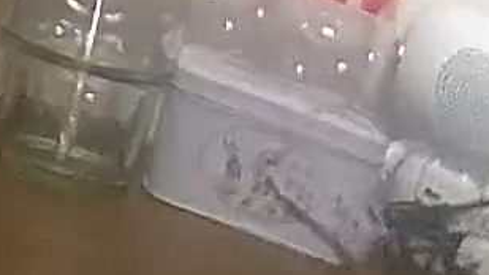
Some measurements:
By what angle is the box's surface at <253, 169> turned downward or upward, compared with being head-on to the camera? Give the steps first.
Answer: Normal (right, down, forward): [0.08, 0.08, -0.99]
Result: downward by 6 degrees
